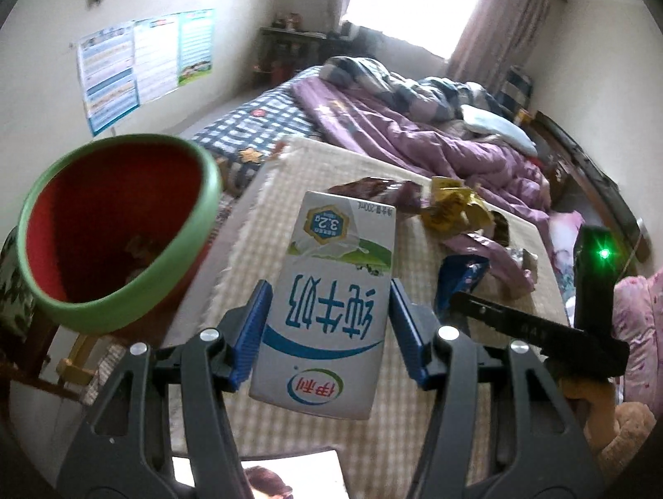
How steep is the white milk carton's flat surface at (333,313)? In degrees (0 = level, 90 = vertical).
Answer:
16°.
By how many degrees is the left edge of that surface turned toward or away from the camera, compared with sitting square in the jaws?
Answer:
Toward by 1°.
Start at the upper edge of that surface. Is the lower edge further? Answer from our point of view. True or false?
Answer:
False.
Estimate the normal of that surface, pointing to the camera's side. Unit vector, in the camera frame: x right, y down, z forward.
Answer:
[0.03, -0.40, -0.91]
